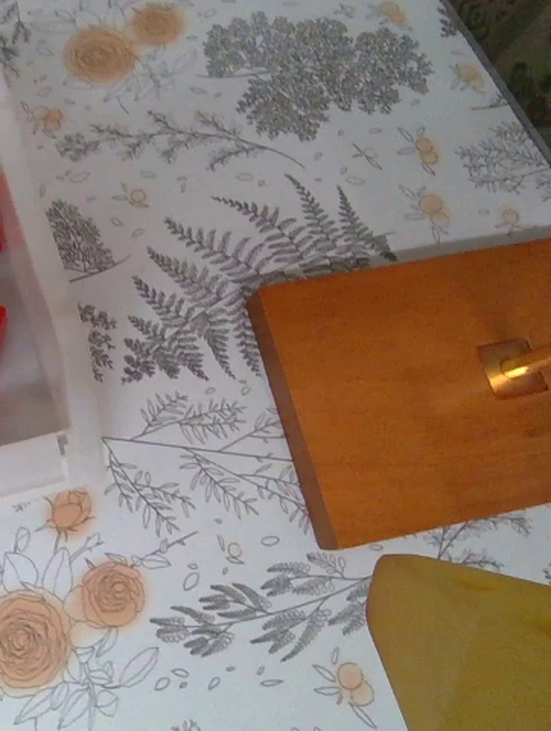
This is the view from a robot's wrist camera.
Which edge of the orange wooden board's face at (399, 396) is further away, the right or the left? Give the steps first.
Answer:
Normal (right, down, forward): x=0.35, y=-0.29, z=-0.89
Result: The right edge
